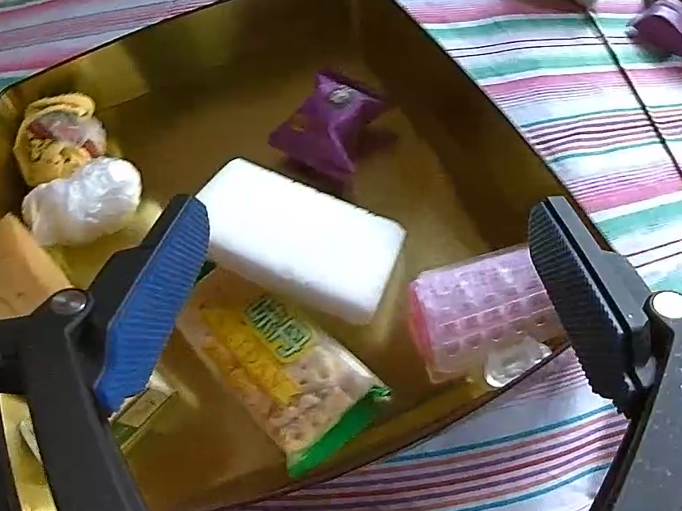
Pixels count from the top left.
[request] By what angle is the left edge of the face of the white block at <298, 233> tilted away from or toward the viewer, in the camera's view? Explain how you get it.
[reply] Normal (right, down, forward): [0.15, -0.57, -0.81]
Result: Toward the viewer by 7°
